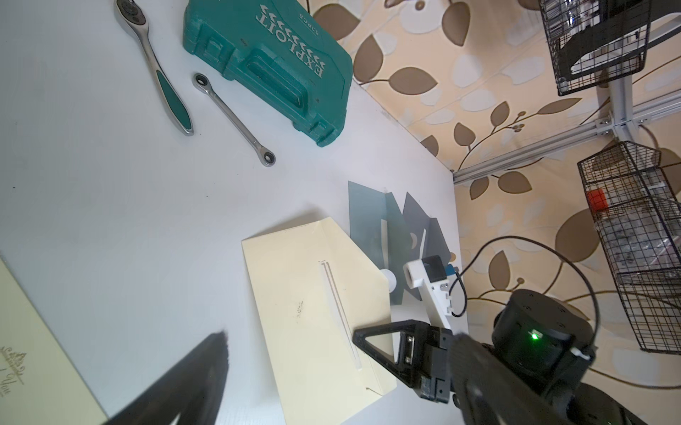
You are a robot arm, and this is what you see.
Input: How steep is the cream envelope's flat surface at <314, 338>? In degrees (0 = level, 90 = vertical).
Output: 29°
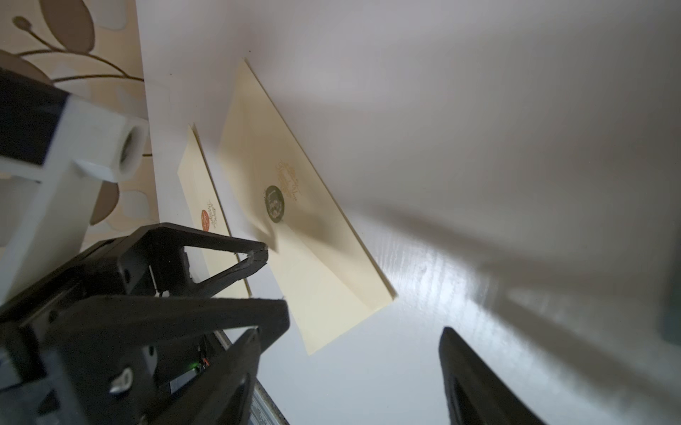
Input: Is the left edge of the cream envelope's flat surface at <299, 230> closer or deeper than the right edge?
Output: deeper
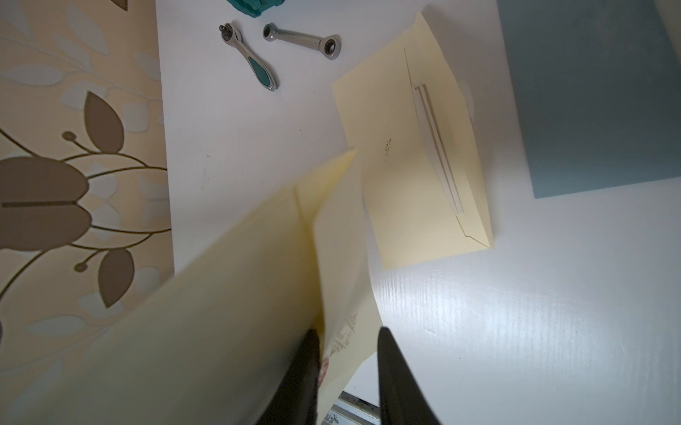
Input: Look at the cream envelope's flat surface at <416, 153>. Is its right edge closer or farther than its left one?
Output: closer
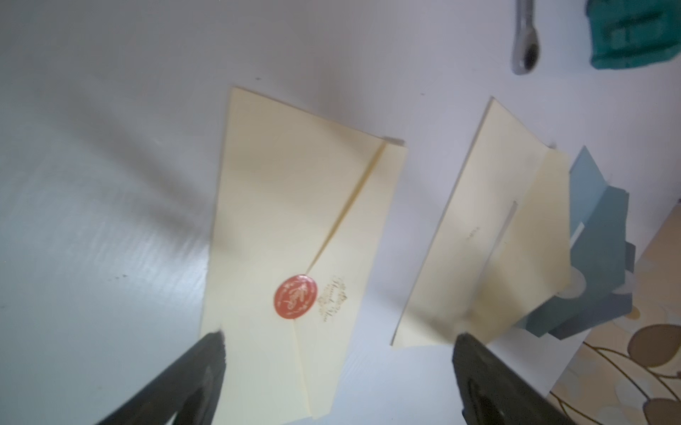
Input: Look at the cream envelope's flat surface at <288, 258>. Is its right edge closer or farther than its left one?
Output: farther
